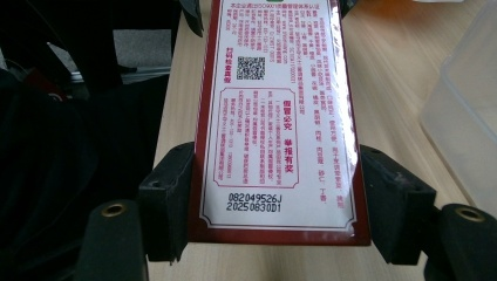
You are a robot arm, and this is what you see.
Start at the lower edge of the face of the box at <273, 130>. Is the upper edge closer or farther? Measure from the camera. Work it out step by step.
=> Normal (right, down, forward): x=0.00, y=-0.39, z=-0.92
Result: Farther.
